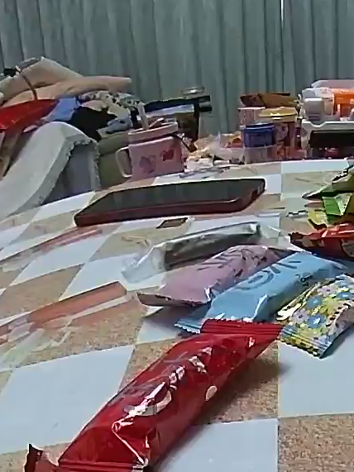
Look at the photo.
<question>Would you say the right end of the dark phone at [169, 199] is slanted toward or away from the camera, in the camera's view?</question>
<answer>toward</answer>
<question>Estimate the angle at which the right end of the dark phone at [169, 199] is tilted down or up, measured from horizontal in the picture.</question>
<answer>6° up</answer>
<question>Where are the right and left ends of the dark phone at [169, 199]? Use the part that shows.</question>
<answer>[265, 193] and [74, 214]</answer>
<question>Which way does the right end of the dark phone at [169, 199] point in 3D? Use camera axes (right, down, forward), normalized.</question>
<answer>x=0.91, y=-0.03, z=-0.41</answer>
